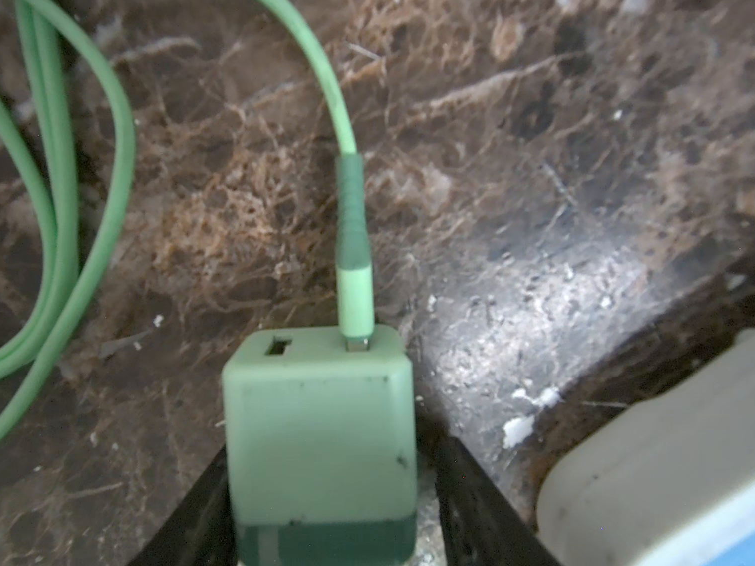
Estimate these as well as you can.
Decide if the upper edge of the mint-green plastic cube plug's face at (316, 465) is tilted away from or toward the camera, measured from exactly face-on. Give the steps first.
Normal (right, down, forward): [0.07, 0.13, -0.99]
Result: toward the camera
